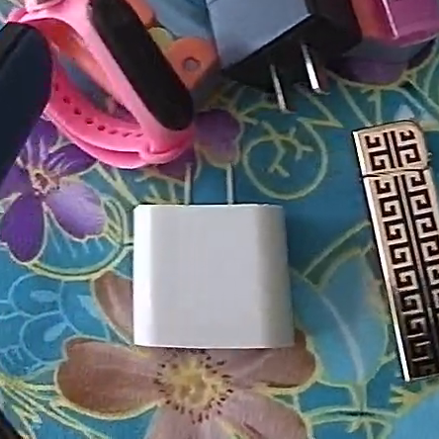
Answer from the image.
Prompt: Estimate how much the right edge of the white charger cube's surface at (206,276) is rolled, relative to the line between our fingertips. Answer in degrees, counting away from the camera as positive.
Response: -1

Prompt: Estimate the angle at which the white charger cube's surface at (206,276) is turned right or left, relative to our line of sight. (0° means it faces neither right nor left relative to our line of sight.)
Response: 8° left

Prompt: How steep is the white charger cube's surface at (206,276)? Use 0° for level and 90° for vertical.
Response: 3°

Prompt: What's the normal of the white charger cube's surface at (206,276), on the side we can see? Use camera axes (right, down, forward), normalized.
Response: x=-0.13, y=-0.15, z=-0.98

